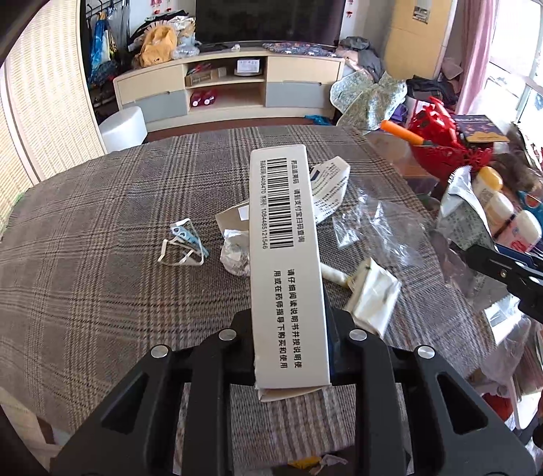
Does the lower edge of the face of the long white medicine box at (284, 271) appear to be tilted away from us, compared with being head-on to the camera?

no

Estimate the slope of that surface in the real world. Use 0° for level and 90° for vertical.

20 degrees

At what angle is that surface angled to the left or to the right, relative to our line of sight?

to the left by 5 degrees

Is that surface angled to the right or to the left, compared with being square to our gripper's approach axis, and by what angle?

to the left by 4 degrees

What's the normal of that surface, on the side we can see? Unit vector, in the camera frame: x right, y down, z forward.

(-0.13, -0.32, -0.94)

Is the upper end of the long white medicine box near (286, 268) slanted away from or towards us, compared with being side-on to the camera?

away from us

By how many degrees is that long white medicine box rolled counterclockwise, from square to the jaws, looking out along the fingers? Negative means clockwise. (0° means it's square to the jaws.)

6

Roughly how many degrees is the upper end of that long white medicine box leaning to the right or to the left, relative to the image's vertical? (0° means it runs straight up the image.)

to the left by 5 degrees

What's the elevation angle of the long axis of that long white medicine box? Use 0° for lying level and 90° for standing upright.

18 degrees

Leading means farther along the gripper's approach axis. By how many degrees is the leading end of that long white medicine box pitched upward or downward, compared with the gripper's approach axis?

upward by 56 degrees

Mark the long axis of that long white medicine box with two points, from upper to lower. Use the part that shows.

(277, 145) and (297, 389)

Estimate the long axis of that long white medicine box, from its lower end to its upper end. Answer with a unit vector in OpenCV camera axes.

(-0.05, -0.94, 0.33)

